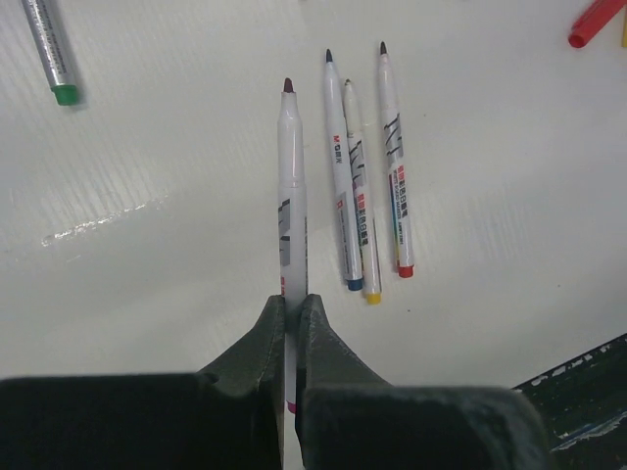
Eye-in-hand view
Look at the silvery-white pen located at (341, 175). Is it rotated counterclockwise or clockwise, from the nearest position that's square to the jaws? CCW
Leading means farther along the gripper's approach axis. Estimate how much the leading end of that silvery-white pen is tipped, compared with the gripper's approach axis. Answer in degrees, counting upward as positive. 53
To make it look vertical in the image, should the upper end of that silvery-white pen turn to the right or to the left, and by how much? turn it 7 degrees right
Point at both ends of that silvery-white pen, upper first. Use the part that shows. (327, 49) and (355, 290)
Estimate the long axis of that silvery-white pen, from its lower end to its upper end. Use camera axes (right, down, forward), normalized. x=-0.13, y=-0.98, z=-0.18
